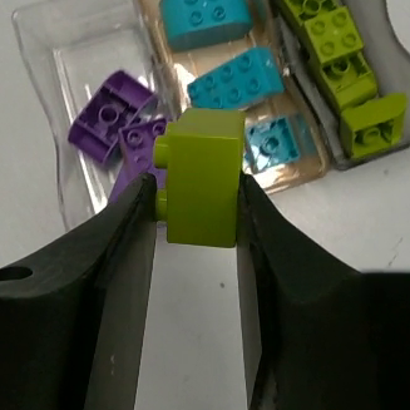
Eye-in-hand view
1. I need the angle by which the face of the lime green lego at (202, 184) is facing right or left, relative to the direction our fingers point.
Left by 8°.
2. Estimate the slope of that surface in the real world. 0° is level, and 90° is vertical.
28°.
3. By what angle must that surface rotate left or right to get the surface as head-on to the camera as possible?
Turn it right by 9°.
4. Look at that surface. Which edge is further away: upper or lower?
Lower.
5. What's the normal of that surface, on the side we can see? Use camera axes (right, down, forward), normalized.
x=-0.14, y=0.44, z=-0.88
